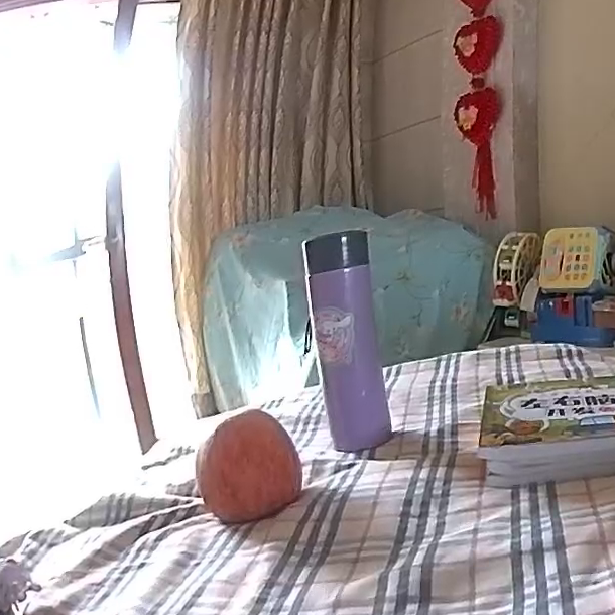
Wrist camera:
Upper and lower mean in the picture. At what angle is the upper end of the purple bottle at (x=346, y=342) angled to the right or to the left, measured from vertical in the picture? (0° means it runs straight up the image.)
9° left
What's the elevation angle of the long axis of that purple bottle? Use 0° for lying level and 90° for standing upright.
84°
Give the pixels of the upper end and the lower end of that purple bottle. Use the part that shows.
(x=332, y=232) and (x=368, y=451)
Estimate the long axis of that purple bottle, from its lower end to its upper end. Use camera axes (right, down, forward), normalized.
x=-0.19, y=-0.98, z=0.01
